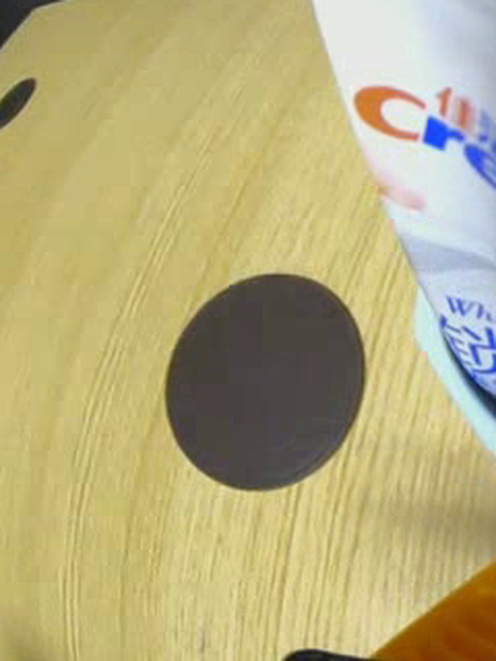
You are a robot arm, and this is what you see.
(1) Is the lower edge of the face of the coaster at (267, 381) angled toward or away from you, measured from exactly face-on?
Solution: toward me
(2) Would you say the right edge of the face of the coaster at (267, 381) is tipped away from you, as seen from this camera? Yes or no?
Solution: no
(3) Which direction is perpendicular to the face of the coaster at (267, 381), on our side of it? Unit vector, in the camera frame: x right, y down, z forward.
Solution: [-0.57, -0.34, -0.75]
